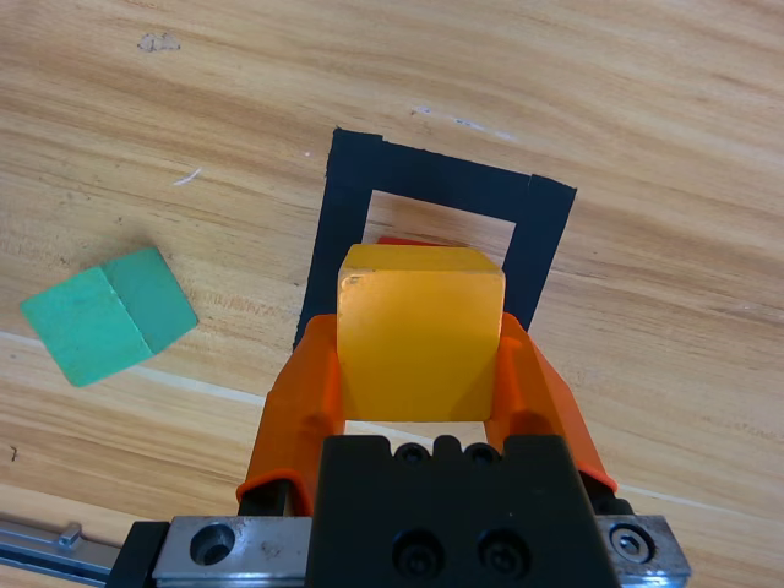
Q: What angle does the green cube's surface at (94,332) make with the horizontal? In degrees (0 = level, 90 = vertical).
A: 0 degrees.
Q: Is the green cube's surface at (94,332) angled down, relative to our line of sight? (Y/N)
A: Y
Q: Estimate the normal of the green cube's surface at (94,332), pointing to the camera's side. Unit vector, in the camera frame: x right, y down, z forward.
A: x=-0.06, y=0.26, z=-0.96
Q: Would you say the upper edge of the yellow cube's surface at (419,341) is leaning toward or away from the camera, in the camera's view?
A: Toward.
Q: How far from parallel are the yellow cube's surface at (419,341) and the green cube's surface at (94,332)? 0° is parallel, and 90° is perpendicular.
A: 4 degrees.
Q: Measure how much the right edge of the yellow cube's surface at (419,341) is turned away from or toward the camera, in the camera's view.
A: 4 degrees away.
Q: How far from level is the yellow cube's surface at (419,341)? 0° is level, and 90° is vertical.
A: 4 degrees.
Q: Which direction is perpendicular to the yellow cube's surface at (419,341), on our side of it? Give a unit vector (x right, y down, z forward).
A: x=0.01, y=0.27, z=-0.96
